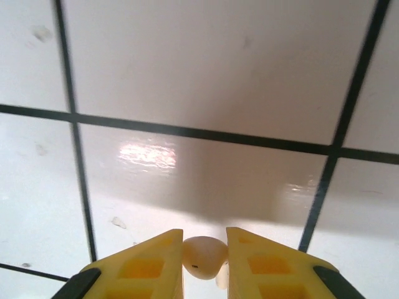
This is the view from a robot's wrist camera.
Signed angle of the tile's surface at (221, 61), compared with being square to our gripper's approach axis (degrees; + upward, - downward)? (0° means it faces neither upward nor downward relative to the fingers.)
3

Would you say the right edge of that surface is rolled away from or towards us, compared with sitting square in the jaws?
towards

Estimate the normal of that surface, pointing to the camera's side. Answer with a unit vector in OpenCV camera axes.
x=-0.17, y=0.38, z=-0.91

